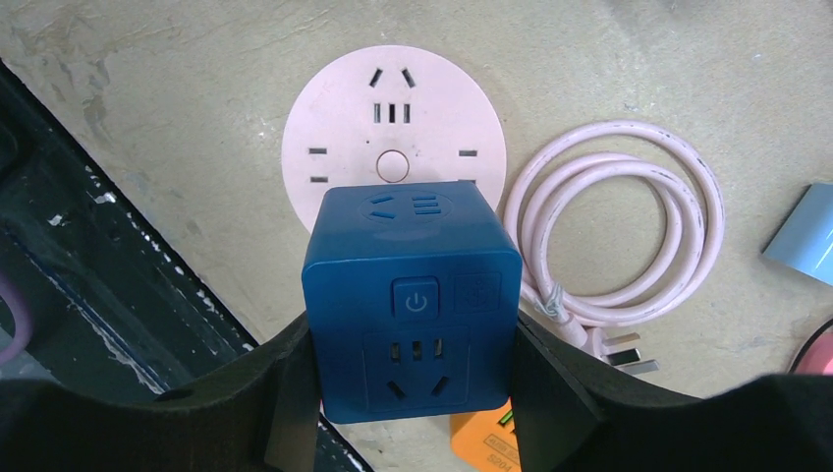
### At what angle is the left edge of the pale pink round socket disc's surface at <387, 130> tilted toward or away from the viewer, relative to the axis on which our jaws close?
away by 3°

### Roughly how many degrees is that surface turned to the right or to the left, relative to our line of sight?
left by 7°

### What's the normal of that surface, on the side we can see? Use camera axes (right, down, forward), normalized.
[-0.06, 0.27, -0.96]

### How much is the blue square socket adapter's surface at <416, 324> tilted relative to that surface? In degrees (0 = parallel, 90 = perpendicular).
9°

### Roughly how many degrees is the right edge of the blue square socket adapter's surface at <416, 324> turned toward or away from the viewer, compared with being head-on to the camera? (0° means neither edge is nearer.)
away by 5°

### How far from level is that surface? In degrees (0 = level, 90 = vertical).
9°

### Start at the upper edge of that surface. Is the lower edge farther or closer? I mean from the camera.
farther

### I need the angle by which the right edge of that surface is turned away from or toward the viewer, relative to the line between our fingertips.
away by 5°

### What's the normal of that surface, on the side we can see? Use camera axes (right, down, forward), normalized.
[0.07, 0.35, -0.94]

